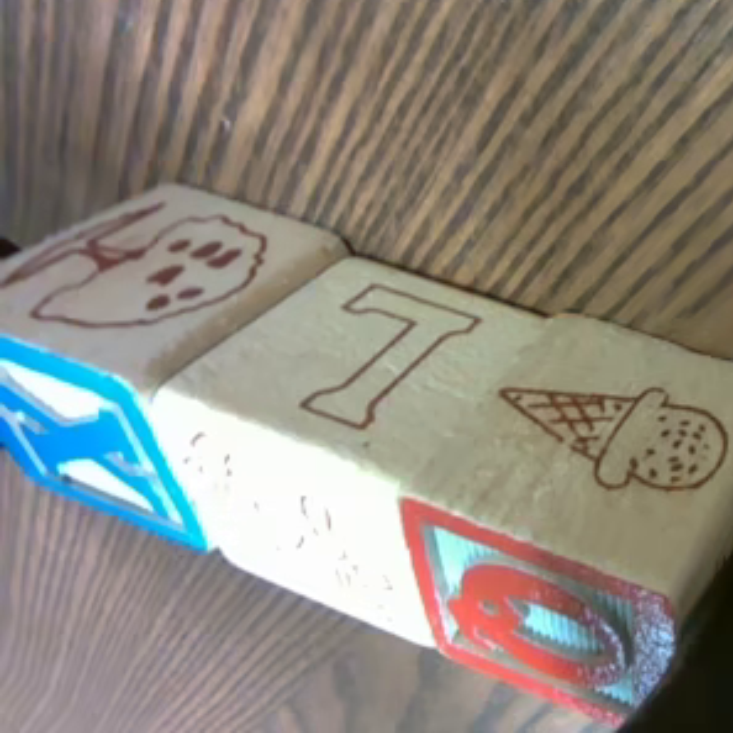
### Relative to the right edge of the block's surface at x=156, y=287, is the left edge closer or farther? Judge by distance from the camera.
farther

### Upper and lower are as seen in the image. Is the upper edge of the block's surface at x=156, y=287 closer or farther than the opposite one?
farther

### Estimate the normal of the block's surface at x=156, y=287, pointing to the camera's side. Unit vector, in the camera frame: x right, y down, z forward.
x=-0.21, y=-0.71, z=-0.67

